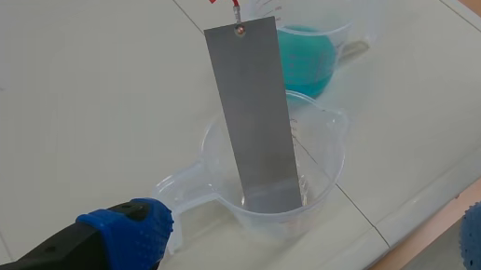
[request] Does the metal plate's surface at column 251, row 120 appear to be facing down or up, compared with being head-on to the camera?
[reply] down
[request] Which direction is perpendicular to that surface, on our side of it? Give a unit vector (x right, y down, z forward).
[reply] x=0.07, y=0.41, z=-0.91
